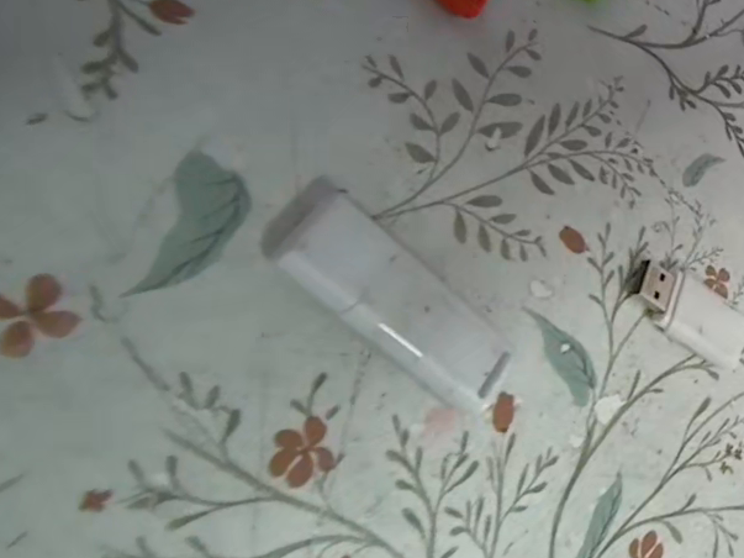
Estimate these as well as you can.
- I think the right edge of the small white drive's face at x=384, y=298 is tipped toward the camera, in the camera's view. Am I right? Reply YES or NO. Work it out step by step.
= Normal (right, down, forward): (0.46, -0.07, -0.89)
Result: NO
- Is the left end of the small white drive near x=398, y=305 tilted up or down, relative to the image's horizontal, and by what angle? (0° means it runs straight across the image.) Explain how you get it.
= Ends: left x=282, y=208; right x=502, y=392
Result: 40 degrees up
